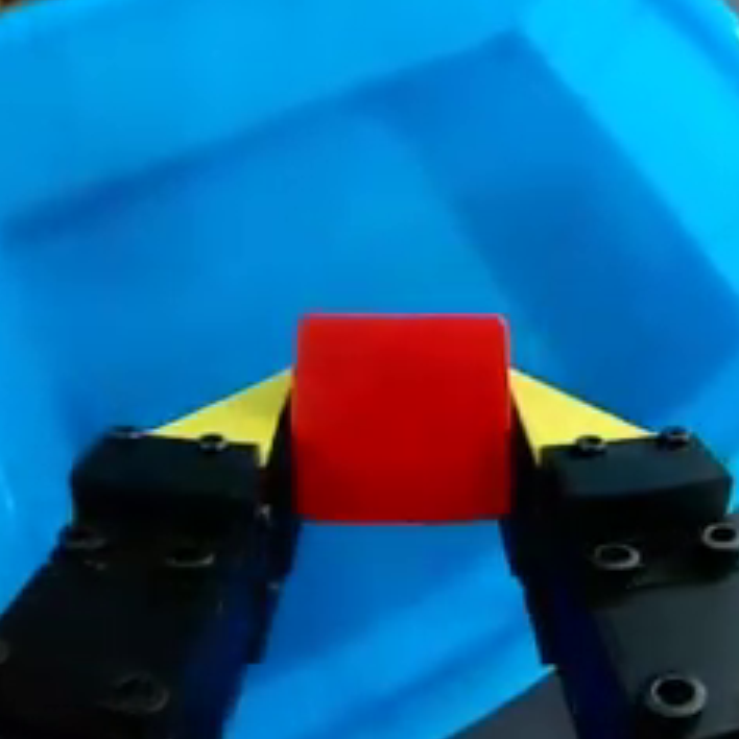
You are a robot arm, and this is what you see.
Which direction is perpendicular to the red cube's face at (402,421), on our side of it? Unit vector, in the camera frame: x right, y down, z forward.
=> (-0.07, -0.07, -1.00)
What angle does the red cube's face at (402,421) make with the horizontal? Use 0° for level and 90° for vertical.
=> 17 degrees
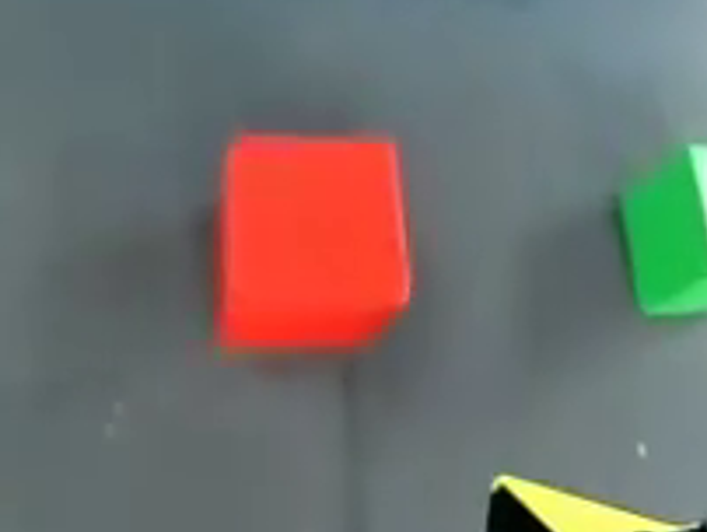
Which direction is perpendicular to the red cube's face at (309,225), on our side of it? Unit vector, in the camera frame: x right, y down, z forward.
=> (0.24, -0.28, -0.93)
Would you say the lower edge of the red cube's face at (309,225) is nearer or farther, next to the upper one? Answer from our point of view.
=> nearer
